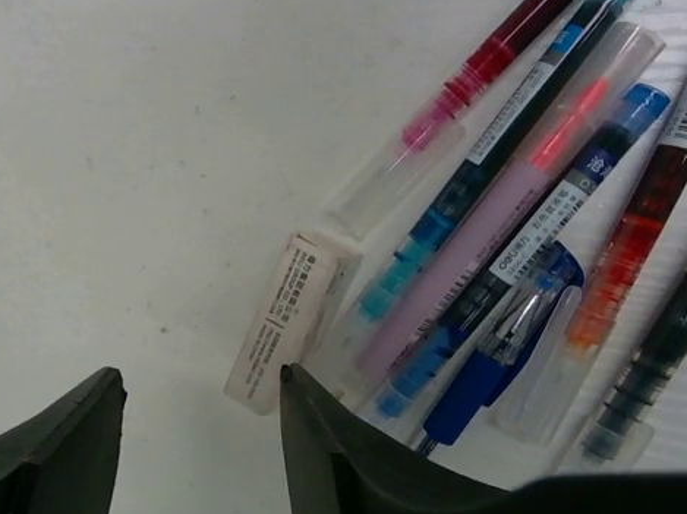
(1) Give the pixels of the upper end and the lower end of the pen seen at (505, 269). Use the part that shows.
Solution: (658, 91) and (380, 414)
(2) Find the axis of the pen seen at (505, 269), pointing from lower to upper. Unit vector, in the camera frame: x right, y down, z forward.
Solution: [0.57, -0.80, -0.18]
